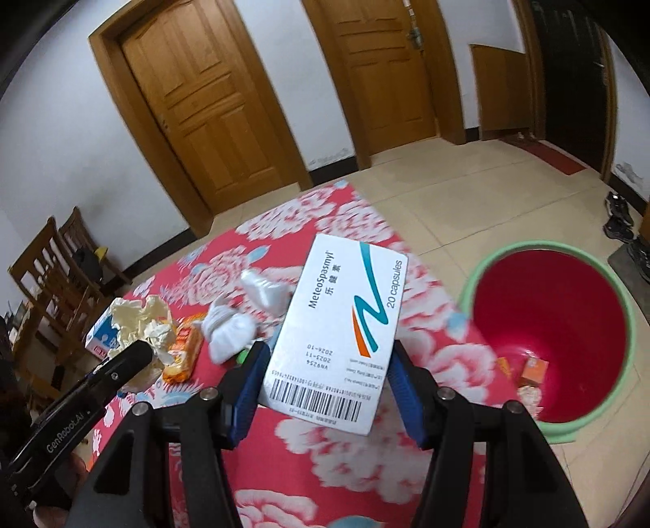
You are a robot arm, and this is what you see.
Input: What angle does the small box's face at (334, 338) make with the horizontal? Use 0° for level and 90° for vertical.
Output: 25°.
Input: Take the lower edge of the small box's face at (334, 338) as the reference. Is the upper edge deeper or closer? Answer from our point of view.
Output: Deeper.
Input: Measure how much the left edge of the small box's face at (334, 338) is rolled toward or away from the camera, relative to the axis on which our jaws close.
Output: 0°.
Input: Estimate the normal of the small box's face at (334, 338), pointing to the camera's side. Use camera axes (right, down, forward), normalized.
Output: (0.01, -0.51, -0.86)
